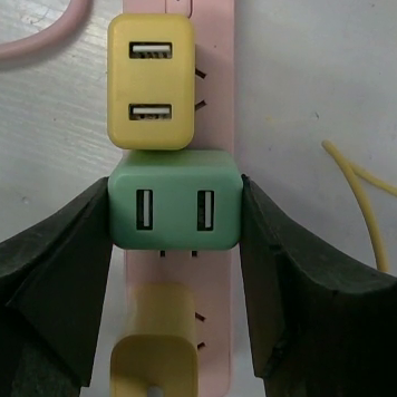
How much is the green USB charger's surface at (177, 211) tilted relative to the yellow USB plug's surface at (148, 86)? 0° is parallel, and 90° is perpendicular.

0°

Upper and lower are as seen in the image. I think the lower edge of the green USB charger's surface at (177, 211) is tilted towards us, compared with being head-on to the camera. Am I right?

No

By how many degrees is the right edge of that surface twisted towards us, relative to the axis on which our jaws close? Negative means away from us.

-1

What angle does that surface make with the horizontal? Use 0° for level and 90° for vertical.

3°

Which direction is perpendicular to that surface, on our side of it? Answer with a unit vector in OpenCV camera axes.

(0.01, 0.24, -0.97)

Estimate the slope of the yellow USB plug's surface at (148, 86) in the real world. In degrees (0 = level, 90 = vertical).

3°

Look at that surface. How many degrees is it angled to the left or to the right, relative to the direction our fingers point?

Right by 1°

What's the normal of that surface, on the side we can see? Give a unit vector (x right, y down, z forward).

(0.02, 0.24, -0.97)

